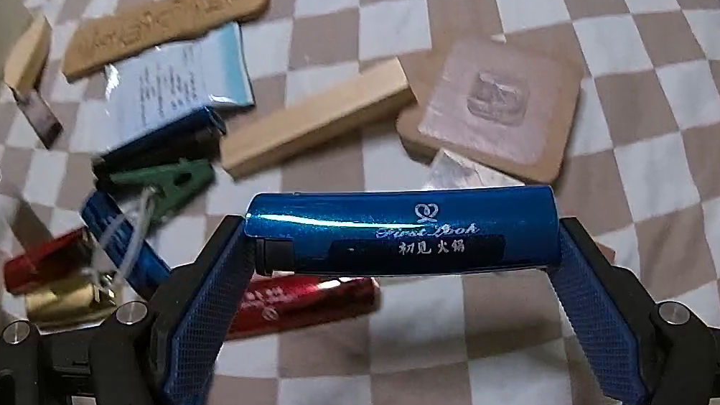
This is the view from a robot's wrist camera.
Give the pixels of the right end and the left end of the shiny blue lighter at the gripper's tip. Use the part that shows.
<559, 225> and <244, 233>
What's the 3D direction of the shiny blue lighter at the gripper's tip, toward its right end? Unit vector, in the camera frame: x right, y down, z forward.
[0.99, -0.02, -0.12]
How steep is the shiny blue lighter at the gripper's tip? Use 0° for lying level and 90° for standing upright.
4 deg
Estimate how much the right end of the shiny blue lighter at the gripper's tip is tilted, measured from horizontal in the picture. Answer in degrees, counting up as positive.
1
